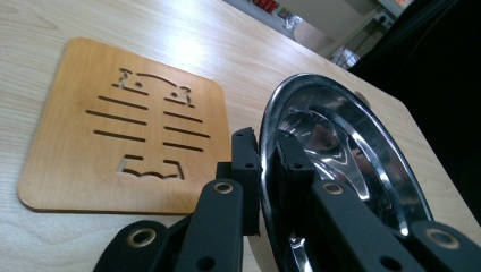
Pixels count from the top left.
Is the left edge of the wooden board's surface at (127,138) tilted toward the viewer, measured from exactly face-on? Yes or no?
Yes
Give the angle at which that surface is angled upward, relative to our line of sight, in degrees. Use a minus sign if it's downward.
31
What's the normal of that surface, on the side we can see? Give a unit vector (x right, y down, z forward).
x=0.53, y=-0.51, z=-0.68
